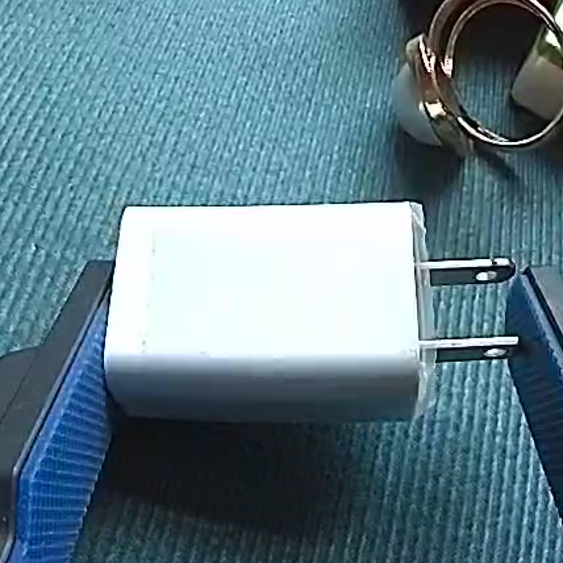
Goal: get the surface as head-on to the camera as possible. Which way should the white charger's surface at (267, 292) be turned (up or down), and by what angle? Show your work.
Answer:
Normal (right, down, forward): [-0.05, -0.43, -0.90]
Result: Turn it 25 deg down.
